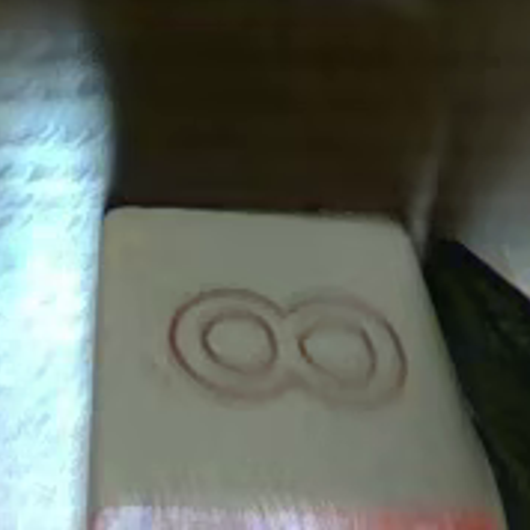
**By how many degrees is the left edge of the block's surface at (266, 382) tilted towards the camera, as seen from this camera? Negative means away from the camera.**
8

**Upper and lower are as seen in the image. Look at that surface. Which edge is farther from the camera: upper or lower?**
upper

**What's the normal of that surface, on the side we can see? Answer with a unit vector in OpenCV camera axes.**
[0.10, -0.73, -0.67]

